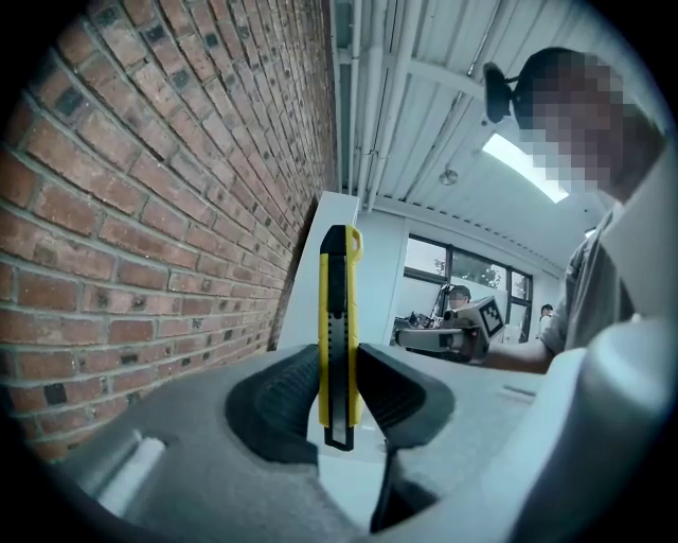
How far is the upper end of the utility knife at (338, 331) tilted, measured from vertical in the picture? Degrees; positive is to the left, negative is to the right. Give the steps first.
Ends: upper (337, 225); lower (340, 451)
Result: 1

